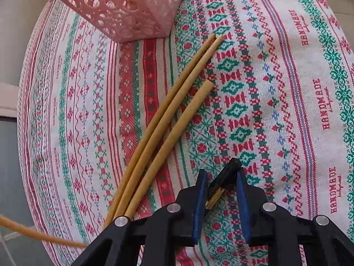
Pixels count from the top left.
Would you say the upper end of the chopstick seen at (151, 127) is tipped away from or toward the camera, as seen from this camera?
Toward the camera.
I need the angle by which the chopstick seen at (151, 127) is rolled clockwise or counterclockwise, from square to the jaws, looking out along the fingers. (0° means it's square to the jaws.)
Clockwise by 33°.
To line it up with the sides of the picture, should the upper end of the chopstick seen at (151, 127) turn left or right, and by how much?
Turn it left by 29°.
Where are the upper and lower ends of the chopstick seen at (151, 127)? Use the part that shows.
(215, 34) and (105, 228)
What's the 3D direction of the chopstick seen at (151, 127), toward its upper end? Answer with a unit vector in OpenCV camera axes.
[0.52, -0.84, -0.14]
